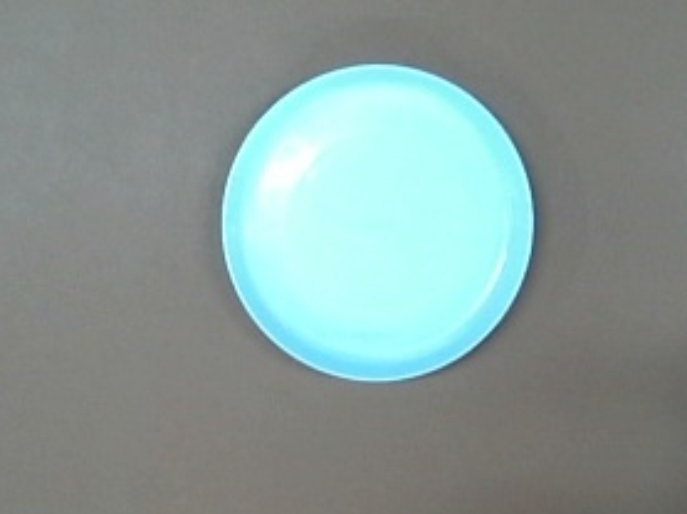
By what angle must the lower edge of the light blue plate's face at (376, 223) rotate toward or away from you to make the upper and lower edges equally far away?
0°
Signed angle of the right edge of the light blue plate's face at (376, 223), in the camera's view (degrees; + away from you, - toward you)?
-1
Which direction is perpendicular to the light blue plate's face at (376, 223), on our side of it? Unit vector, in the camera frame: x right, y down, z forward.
x=-0.06, y=0.03, z=-1.00
